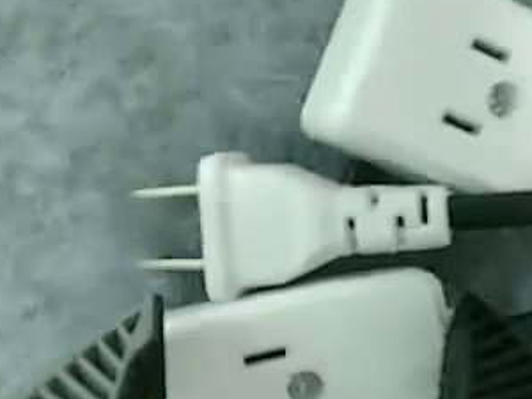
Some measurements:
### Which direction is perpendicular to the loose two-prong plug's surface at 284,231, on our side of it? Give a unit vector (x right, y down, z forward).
(-0.20, 0.03, -0.98)

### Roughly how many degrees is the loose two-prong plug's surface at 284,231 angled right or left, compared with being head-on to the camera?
10° left

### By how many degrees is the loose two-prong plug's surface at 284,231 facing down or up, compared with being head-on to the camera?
4° down

